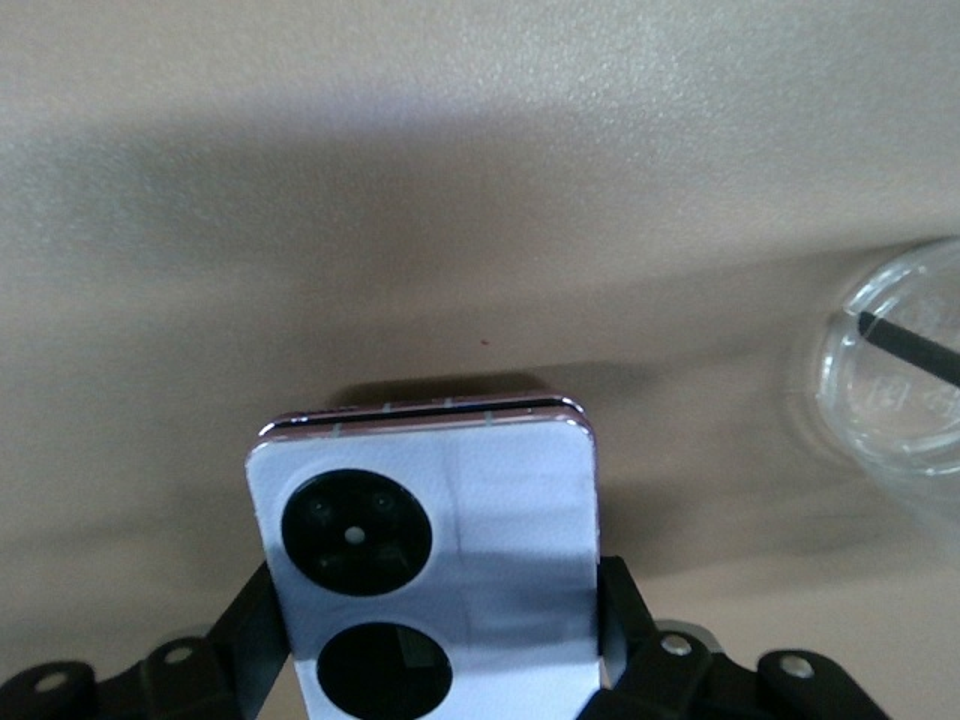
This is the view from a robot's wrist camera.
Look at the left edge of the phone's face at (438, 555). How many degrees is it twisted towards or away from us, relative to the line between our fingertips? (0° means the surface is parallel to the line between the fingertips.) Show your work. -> Normal (right, down, forward): [0.02, 0.28, -0.96]
Line between the fingertips: [1.00, -0.01, 0.00]
Result: 1° towards
